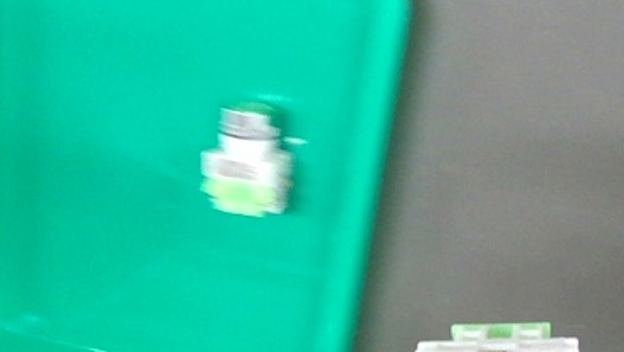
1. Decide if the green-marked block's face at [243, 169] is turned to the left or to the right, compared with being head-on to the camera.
Left.
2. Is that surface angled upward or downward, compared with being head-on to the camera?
Down.
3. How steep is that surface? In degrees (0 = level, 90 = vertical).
7 degrees.
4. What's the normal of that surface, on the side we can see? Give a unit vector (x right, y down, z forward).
x=-0.26, y=0.19, z=-0.95
